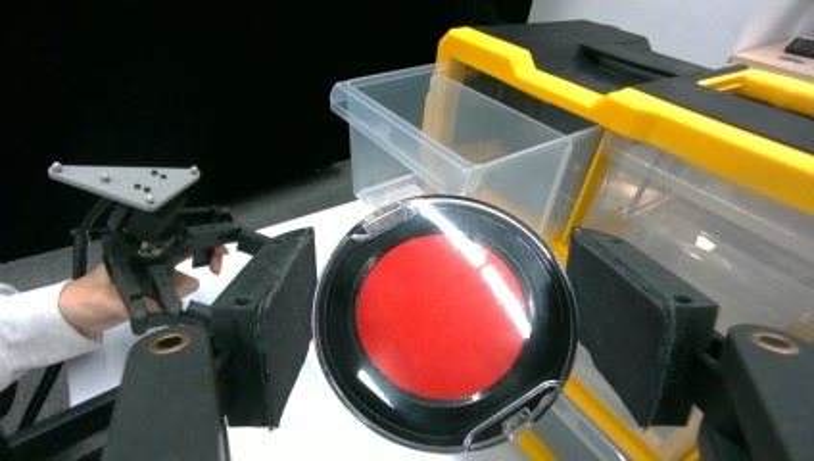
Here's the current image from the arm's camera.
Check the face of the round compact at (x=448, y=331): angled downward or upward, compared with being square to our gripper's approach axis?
Up

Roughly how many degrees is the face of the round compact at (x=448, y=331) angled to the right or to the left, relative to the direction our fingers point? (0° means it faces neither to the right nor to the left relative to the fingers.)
Left by 7°

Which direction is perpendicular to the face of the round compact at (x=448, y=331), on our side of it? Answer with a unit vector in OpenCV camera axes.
x=-0.09, y=-0.34, z=-0.94

